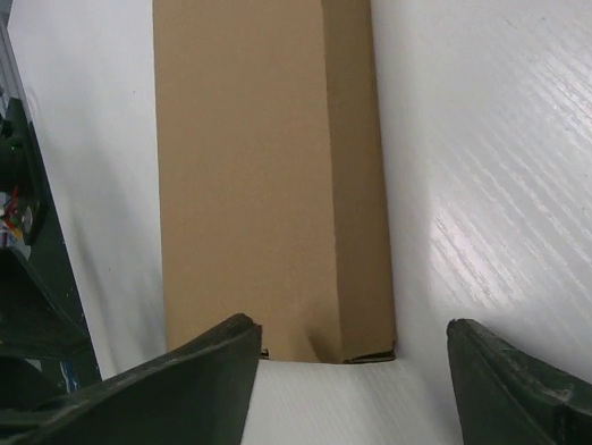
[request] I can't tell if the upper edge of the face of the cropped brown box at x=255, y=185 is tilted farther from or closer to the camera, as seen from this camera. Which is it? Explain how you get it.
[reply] Normal (right, down, forward): (-0.75, -0.07, -0.66)
Result: farther from the camera
